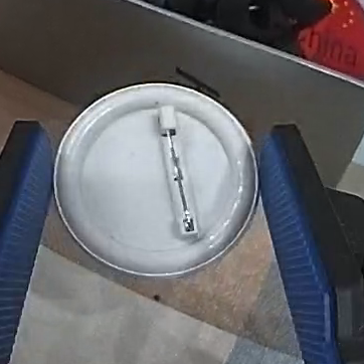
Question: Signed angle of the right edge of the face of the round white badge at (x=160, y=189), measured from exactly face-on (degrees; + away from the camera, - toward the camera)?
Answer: 3

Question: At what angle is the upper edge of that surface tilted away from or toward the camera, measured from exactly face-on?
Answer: Away from the camera by 10°.

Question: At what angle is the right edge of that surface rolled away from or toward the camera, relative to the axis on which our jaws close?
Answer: Away from the camera by 3°.

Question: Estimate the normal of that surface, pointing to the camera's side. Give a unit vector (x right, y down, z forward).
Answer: x=0.09, y=-0.19, z=-0.98

